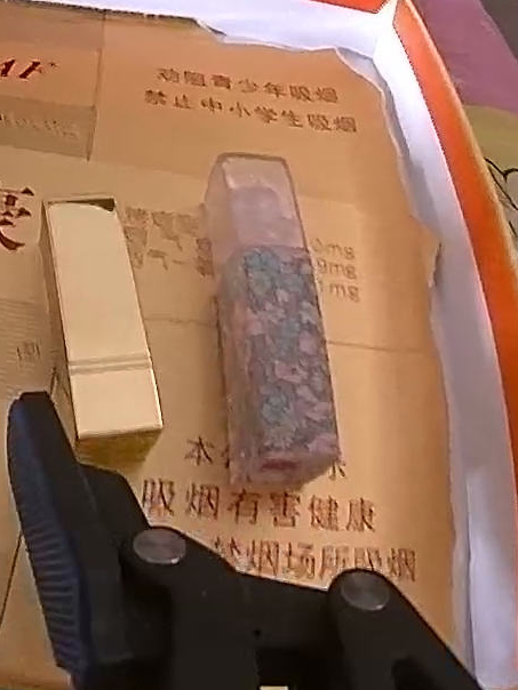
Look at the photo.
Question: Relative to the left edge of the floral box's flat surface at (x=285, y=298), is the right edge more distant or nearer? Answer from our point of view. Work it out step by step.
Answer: Normal (right, down, forward): [0.24, -0.47, -0.85]
Result: more distant

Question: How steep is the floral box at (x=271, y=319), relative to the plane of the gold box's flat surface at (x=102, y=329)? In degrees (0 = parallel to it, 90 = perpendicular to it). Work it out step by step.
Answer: Ends: lower (x=285, y=490); upper (x=243, y=150)
Axis, upper to lower (right, down, forward): [0.11, 0.89, -0.44]
Other normal: [0.25, -0.47, -0.85]
Result: 1 degree

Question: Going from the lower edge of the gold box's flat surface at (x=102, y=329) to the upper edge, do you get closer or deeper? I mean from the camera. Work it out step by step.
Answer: Normal (right, down, forward): [0.25, -0.47, -0.85]
Result: deeper

